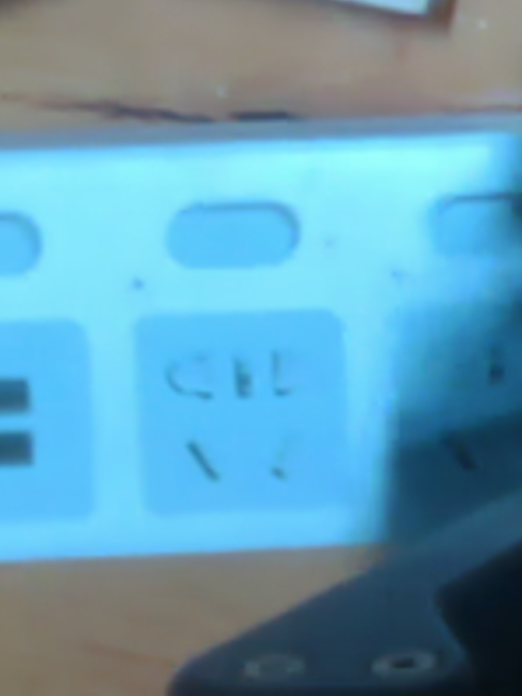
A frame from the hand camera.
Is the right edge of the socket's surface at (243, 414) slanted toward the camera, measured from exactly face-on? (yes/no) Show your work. Normal (right, down, forward): x=-0.19, y=0.25, z=-0.95
Result: Yes
